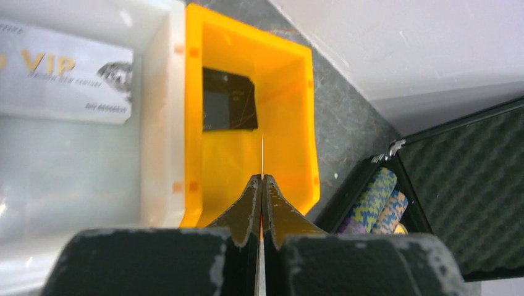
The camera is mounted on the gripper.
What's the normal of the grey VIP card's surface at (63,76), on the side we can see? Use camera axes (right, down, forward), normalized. x=0.56, y=-0.04, z=-0.83
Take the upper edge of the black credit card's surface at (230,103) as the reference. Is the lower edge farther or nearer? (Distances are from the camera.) nearer
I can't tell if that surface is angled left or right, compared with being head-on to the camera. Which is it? right
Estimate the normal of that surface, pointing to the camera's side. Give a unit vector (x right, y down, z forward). x=0.57, y=-0.09, z=-0.81
